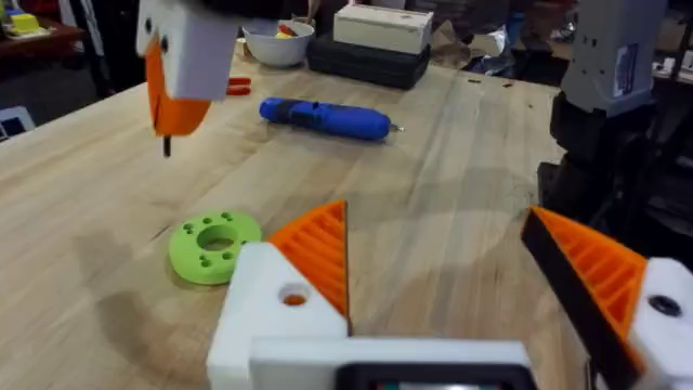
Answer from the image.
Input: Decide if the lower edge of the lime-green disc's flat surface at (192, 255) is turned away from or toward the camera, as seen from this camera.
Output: Toward.
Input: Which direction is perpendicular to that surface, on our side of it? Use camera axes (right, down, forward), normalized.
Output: x=0.06, y=-0.81, z=-0.59
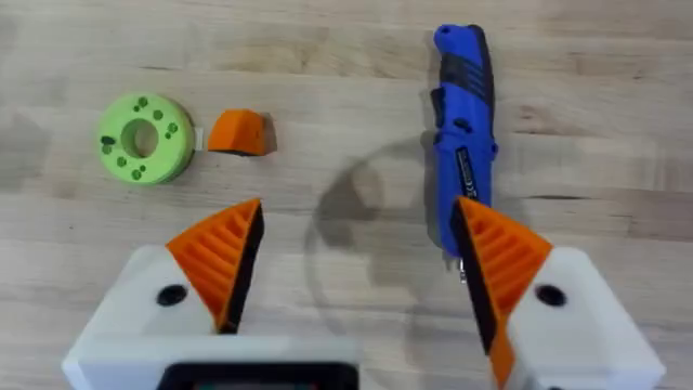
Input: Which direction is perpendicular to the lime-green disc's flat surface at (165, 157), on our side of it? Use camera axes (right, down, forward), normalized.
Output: x=-0.09, y=0.04, z=-1.00
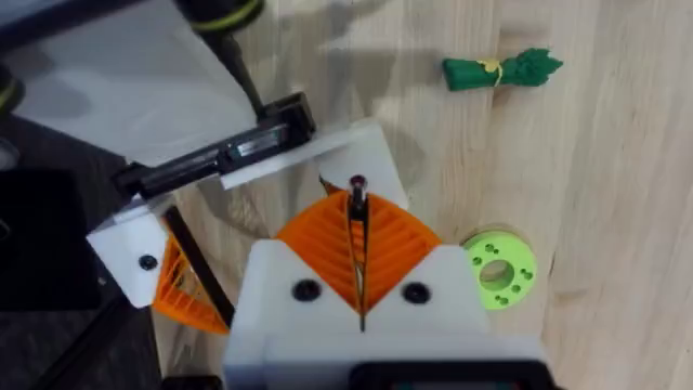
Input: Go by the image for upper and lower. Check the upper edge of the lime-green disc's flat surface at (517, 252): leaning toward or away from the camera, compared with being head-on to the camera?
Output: Toward.
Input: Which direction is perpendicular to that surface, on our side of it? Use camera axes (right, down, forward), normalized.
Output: x=0.04, y=0.29, z=-0.96
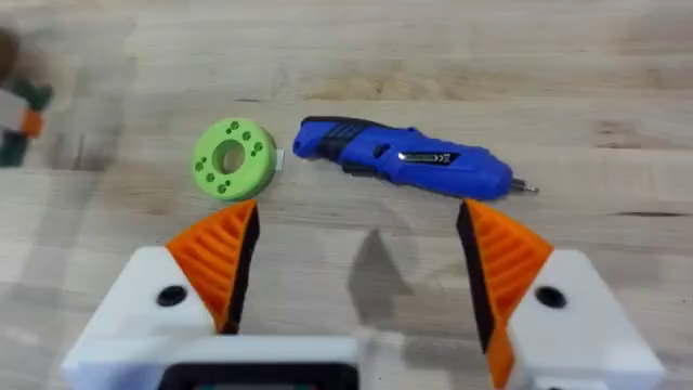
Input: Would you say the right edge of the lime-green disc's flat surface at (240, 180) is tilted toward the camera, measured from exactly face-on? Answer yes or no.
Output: Yes.
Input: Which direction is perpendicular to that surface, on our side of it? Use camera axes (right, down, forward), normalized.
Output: x=-0.23, y=-0.19, z=-0.95
